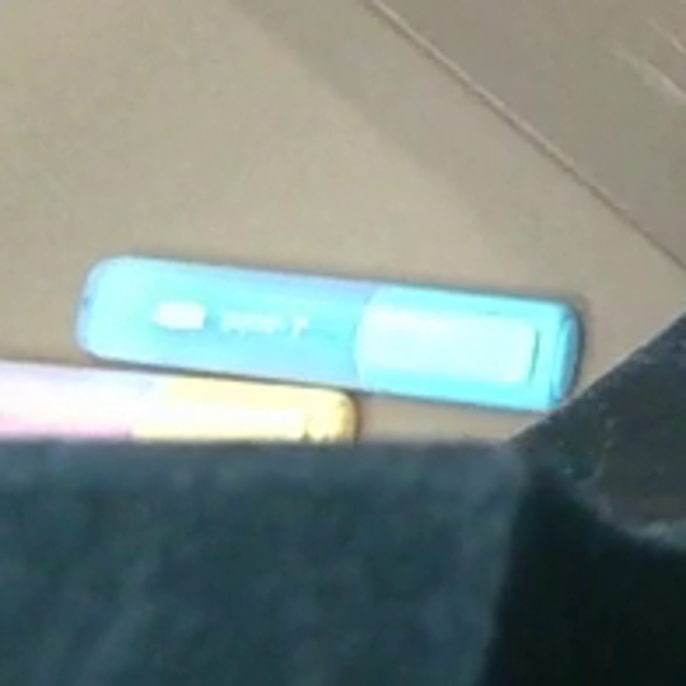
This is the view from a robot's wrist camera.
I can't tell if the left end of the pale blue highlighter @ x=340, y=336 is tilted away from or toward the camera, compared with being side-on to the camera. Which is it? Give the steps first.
Ends: left x=81, y=303; right x=576, y=365
Axis, right to left (right, down, forward): (-0.86, -0.15, 0.50)
Result: Away.
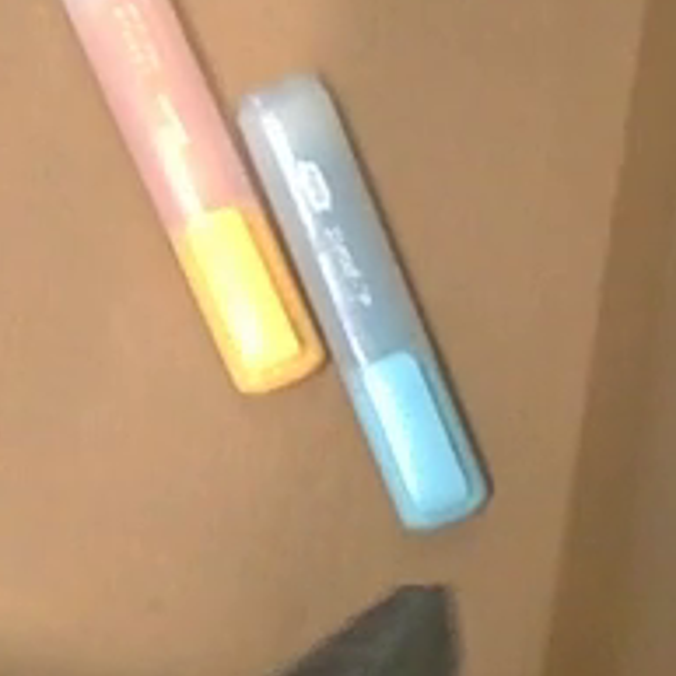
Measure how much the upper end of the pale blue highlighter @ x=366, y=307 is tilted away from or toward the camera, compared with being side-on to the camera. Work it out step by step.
Ends: upper x=280, y=80; lower x=450, y=524
Axis, lower to upper (right, down, forward): (-0.34, -0.93, 0.13)
Result: 8 degrees away.
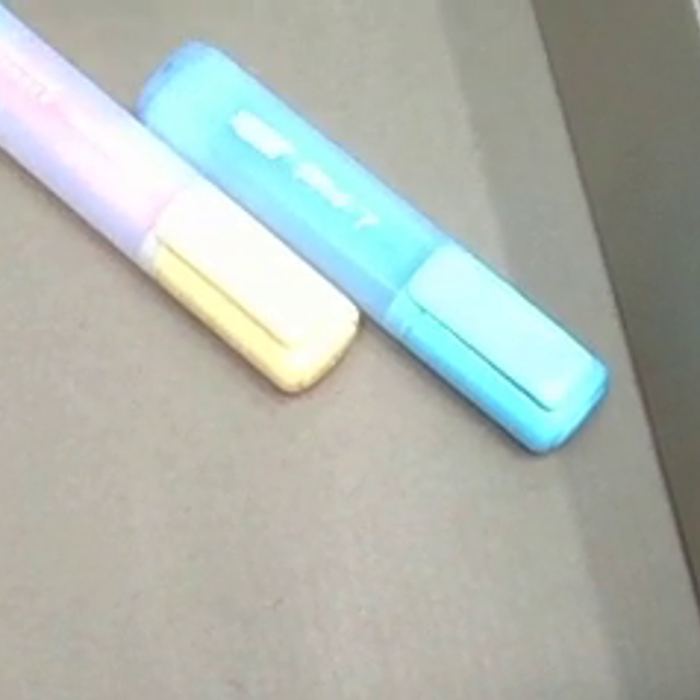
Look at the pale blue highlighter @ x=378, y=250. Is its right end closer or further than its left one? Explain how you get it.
Ends: right x=584, y=420; left x=158, y=68
Axis, left to right (right, down, forward): (0.75, 0.61, -0.25)
Result: Closer.
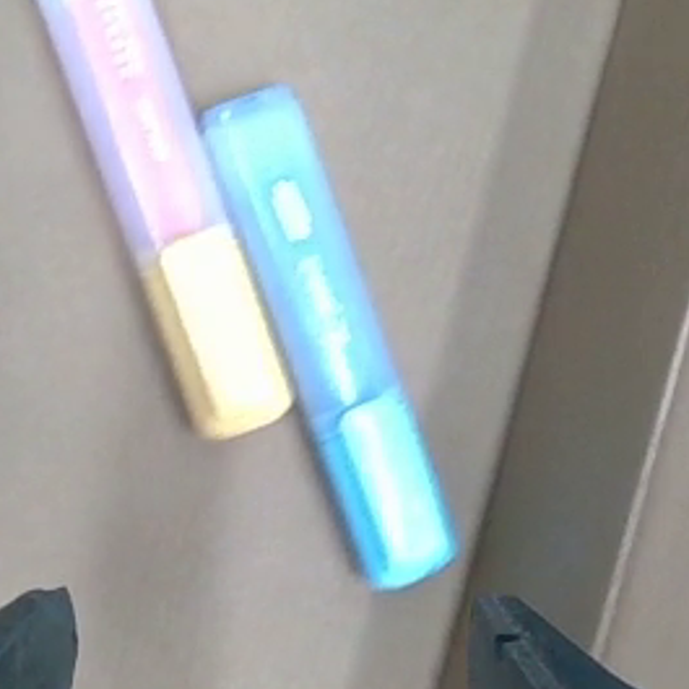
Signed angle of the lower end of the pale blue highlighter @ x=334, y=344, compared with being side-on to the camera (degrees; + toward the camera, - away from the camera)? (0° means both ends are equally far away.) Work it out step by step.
Ends: lower x=419, y=581; upper x=245, y=96
Axis, upper to lower (right, down, forward): (0.34, 0.94, 0.03)
Result: -2
